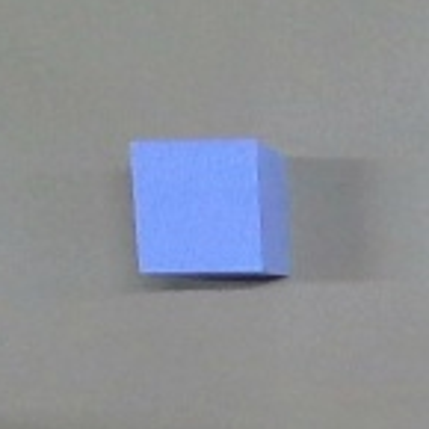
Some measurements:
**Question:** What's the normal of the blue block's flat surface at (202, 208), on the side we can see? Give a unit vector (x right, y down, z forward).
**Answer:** x=-0.27, y=0.02, z=-0.96

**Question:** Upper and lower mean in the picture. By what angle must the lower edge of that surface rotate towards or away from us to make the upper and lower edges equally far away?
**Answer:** Turn it 1° towards us.

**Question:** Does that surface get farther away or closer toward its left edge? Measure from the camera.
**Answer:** Farther away.

